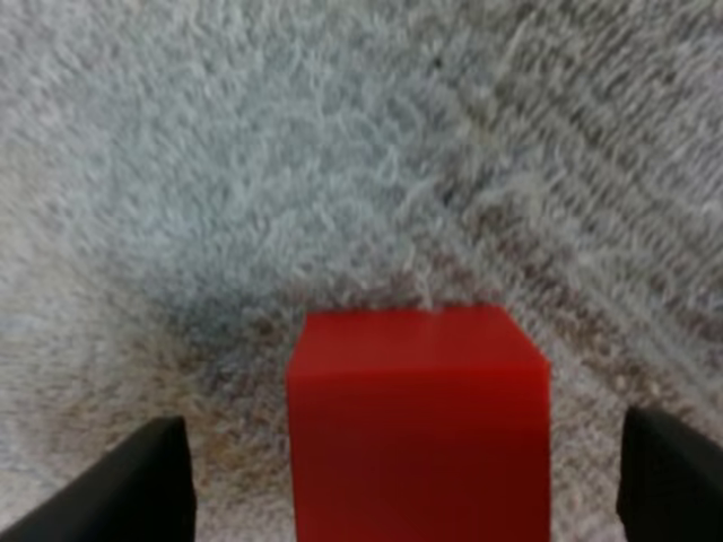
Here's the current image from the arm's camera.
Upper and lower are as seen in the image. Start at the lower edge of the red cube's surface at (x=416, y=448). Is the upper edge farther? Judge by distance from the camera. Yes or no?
no

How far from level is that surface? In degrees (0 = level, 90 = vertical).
4 degrees

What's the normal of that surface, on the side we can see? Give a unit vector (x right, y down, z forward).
x=0.01, y=0.17, z=-0.99

